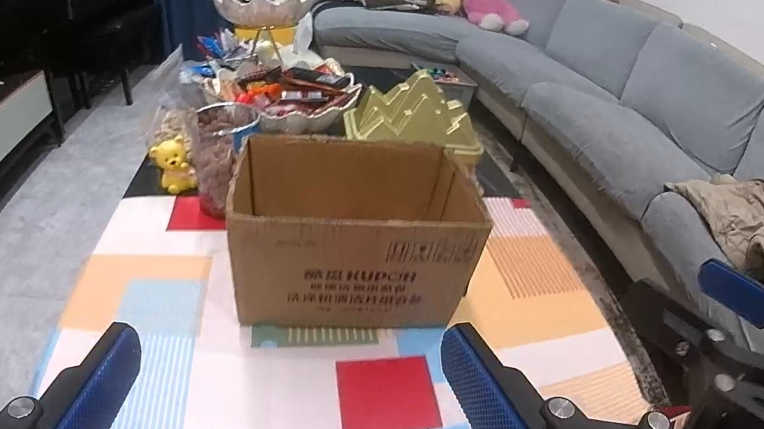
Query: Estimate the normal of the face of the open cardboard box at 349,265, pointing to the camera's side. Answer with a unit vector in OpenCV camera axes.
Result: (0.14, 0.61, -0.78)
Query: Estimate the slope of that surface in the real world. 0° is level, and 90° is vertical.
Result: 90°
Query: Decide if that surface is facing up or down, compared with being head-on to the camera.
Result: down
